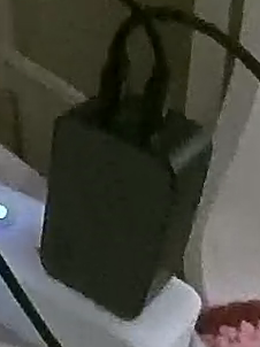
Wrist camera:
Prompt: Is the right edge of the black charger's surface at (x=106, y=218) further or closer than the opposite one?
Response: Closer.

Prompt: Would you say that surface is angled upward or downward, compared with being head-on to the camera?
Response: Downward.

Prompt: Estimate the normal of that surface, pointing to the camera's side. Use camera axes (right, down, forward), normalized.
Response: [-0.38, 0.39, -0.84]

